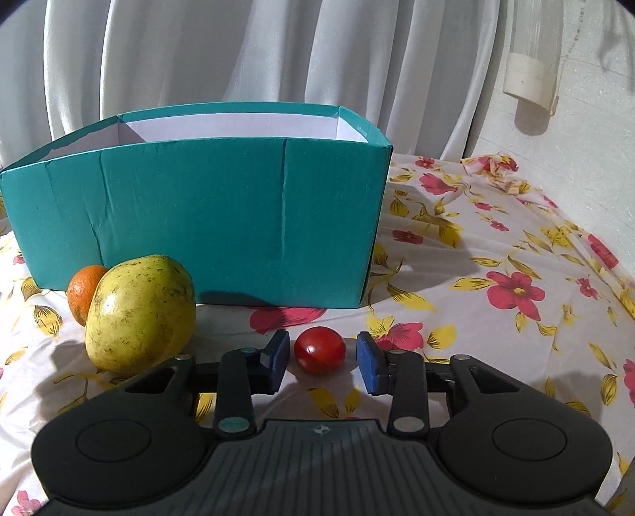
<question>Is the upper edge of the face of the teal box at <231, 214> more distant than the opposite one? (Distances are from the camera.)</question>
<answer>no</answer>
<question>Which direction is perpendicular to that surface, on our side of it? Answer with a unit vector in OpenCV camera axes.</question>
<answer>(0.07, 0.57, -0.82)</answer>
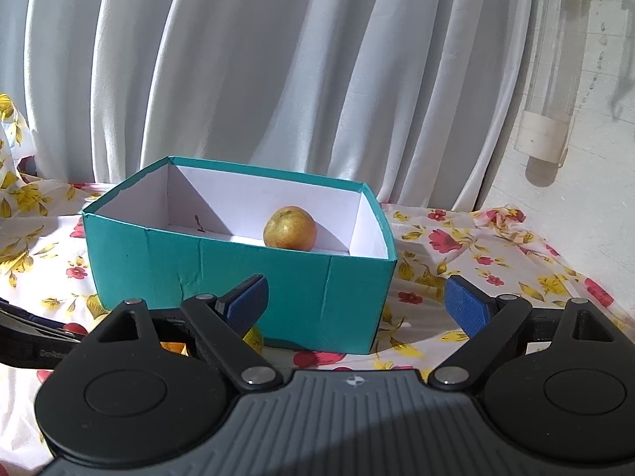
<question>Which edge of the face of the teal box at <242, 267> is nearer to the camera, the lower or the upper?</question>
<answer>upper</answer>
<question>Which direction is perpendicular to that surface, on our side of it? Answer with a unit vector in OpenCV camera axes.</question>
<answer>(0.00, 0.47, -0.88)</answer>
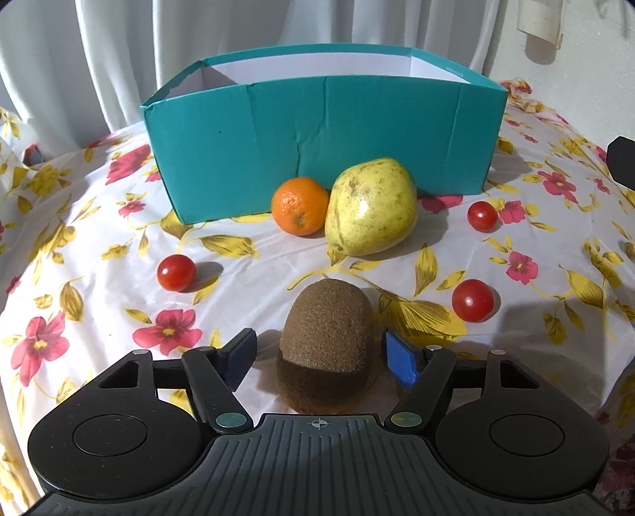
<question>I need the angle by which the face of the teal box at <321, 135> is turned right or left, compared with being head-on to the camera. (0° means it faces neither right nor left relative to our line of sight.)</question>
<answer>10° right</answer>
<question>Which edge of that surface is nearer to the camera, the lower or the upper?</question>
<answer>upper</answer>
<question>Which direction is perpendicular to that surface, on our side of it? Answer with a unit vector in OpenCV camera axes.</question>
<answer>(0.15, 0.74, -0.66)</answer>
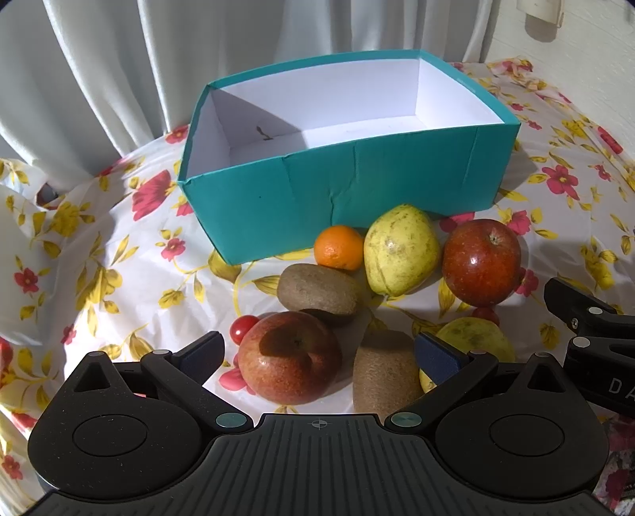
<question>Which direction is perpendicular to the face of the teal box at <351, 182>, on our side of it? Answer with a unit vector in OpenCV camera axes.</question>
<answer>(0.20, 0.80, -0.56)</answer>
